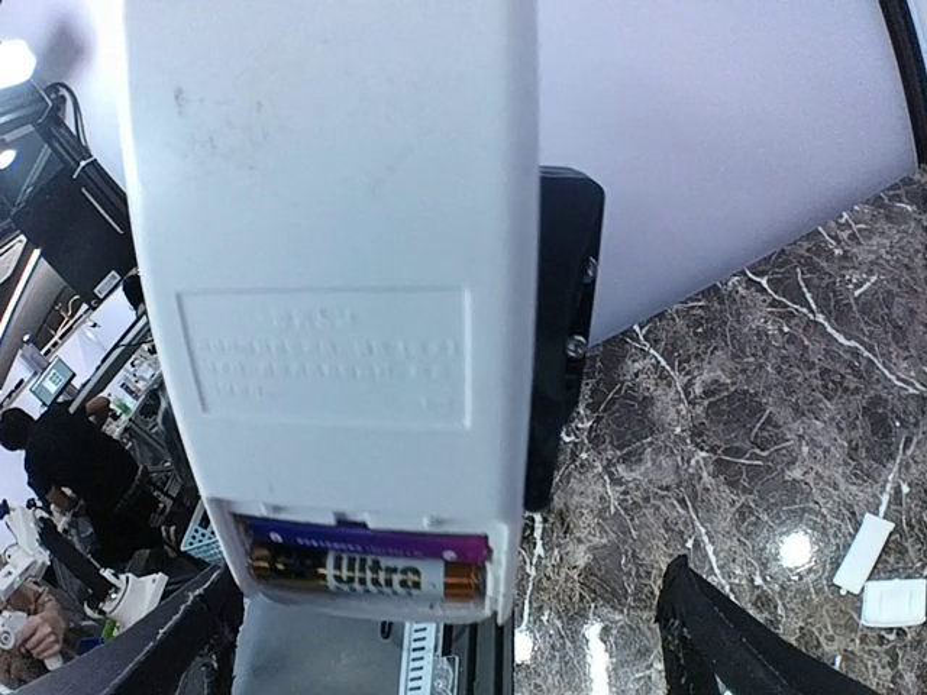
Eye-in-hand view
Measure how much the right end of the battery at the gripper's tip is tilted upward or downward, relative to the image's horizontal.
4° downward.
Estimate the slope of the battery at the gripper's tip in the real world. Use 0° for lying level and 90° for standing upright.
31°.
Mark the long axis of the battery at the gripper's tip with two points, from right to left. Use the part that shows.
<483, 580> and <249, 562>
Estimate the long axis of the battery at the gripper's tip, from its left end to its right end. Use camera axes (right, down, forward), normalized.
(1.00, -0.02, -0.06)
